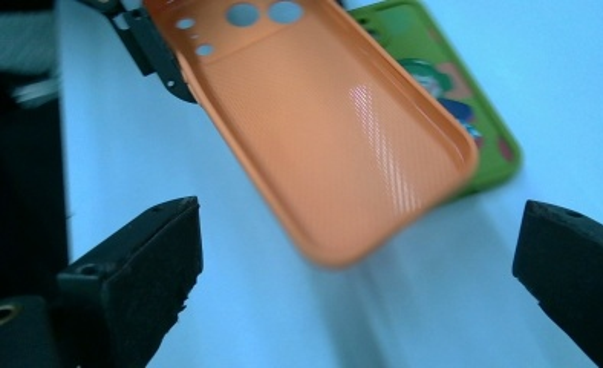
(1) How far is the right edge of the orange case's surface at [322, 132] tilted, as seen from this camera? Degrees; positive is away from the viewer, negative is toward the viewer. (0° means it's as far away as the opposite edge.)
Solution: -2
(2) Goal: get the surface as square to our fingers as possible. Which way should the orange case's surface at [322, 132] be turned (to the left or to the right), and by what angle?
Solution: Turn it right by 2°
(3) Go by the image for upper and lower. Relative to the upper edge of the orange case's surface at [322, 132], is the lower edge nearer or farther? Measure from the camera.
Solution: Nearer
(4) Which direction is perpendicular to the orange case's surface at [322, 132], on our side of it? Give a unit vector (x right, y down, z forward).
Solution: [-0.08, -0.39, -0.92]
